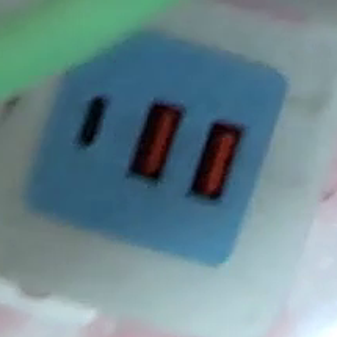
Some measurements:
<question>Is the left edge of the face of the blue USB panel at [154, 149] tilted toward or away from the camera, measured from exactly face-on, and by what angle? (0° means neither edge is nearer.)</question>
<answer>Toward by 3°.</answer>
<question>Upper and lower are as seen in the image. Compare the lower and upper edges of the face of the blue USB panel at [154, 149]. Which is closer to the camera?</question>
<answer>Upper.</answer>
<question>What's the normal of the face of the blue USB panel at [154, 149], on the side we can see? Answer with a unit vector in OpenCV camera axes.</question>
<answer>[0.07, 0.18, -0.98]</answer>
